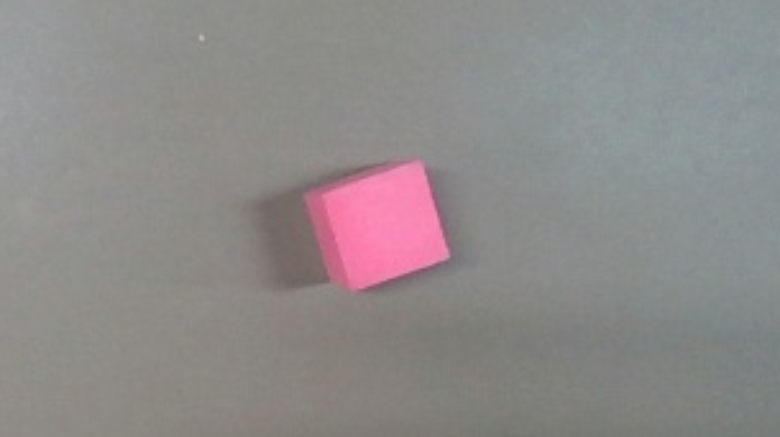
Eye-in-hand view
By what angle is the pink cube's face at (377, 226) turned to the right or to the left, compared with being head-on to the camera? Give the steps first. Normal (right, down, forward): [0.21, 0.01, -0.98]
Result: To the right by 12°
